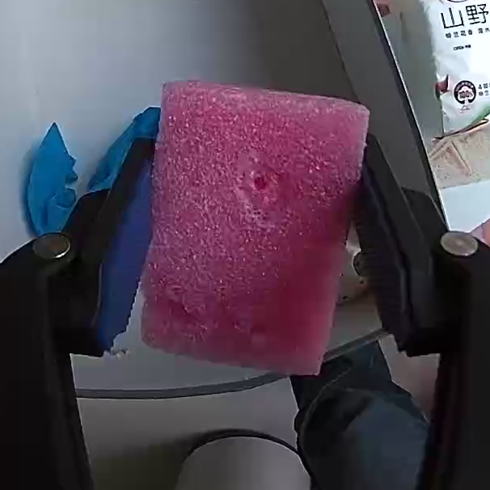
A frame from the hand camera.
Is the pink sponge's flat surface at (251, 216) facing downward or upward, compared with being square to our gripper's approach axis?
up
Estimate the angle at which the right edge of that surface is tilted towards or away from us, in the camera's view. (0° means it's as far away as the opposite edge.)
towards by 3 deg
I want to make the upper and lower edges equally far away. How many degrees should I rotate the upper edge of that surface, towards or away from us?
turn it away from us by 14 deg
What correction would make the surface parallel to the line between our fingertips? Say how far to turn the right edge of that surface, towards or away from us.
turn it away from us by 3 deg
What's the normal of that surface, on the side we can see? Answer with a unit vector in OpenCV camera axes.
[-0.06, 0.30, -0.95]
